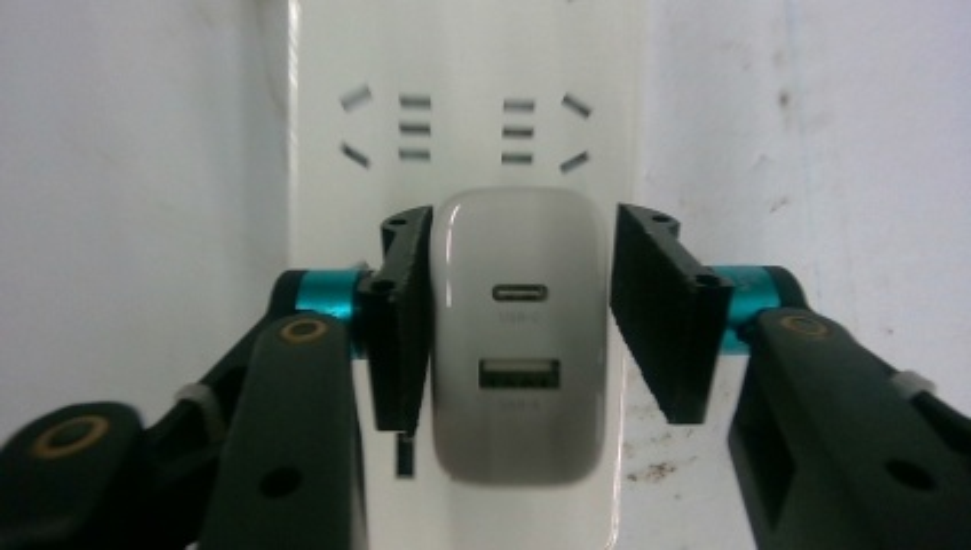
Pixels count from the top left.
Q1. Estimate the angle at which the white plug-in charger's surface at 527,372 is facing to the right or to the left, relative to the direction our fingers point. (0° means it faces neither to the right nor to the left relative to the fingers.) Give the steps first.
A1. Normal (right, down, forward): x=-0.08, y=0.12, z=-0.99
Fingers: x=-0.01, y=-0.31, z=0.95
Result: left by 5°

